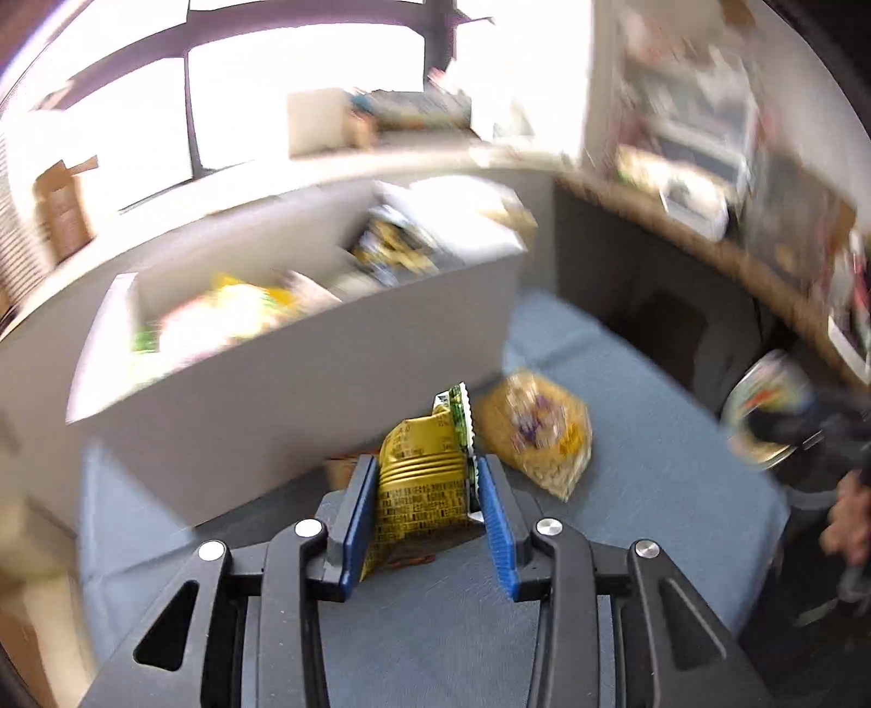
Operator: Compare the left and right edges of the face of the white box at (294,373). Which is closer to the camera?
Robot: the left edge
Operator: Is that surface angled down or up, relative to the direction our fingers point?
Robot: down
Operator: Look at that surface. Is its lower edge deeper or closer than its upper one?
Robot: deeper
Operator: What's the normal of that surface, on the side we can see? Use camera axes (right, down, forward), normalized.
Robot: (0.58, 0.54, -0.61)
